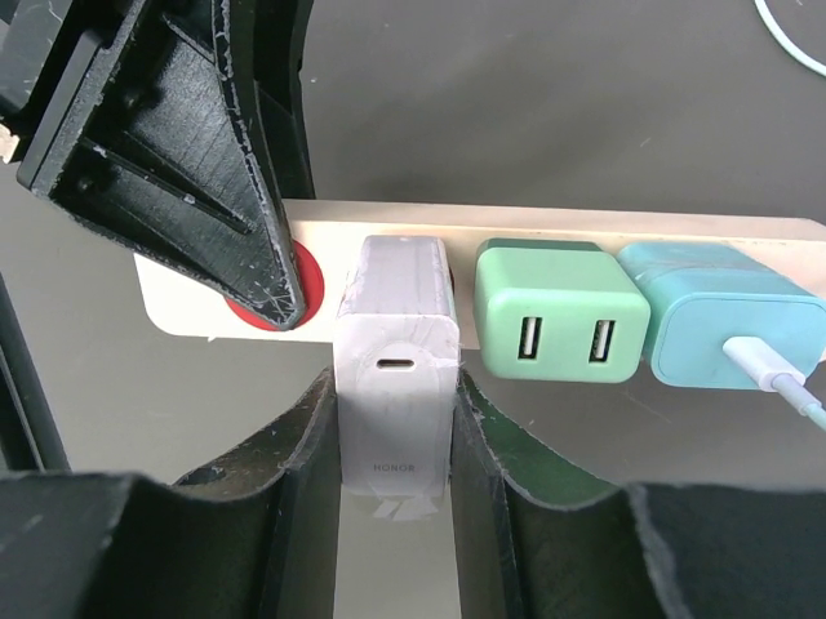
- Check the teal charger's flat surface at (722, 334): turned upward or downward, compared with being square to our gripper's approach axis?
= Up
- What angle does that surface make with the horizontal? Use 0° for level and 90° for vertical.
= 24°
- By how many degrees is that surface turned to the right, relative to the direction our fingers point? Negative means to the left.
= -5
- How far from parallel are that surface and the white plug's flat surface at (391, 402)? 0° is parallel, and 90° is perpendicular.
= 3°
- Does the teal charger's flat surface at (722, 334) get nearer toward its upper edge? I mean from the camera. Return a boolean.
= True
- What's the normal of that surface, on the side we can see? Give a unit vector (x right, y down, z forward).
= (-0.06, 0.38, -0.92)
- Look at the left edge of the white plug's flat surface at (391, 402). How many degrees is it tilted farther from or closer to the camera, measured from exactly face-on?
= Farther by 3°
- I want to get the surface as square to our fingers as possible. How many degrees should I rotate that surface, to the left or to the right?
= Turn it right by 1°
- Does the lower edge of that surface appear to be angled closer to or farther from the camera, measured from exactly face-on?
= Farther
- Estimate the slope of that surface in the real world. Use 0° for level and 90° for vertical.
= 26°
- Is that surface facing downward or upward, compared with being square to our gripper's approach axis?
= Up
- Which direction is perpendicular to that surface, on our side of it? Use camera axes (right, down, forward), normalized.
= (-0.01, 0.39, -0.92)
